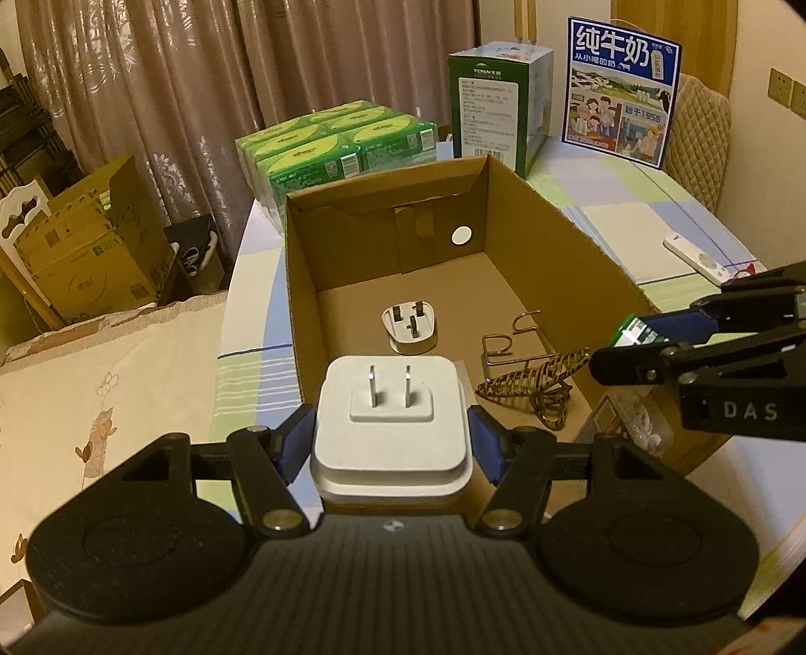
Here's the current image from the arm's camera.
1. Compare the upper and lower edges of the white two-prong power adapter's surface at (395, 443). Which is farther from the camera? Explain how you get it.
Normal (right, down, forward): [0.01, -0.72, -0.69]
Result: The upper edge
